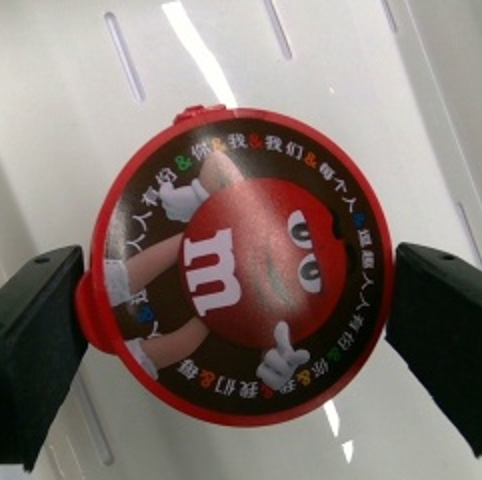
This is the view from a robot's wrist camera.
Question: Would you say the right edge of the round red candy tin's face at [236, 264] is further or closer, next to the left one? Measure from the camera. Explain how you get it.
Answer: Normal (right, down, forward): x=0.22, y=-0.07, z=-0.97
Result: Further.

